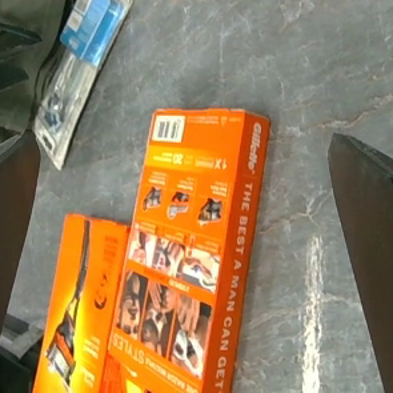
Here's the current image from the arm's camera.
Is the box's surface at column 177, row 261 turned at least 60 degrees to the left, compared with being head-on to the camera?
No.
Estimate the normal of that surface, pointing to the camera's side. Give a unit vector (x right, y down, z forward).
(-0.75, -0.12, -0.65)
